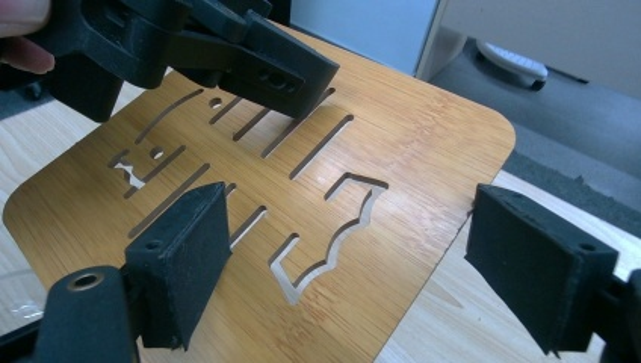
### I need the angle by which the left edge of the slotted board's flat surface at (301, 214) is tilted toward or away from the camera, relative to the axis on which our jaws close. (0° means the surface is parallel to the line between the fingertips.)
Away by 8 degrees

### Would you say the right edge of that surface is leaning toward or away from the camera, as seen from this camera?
Toward

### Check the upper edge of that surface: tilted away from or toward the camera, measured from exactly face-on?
Away

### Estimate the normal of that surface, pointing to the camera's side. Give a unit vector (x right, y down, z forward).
[-0.13, -0.48, -0.87]

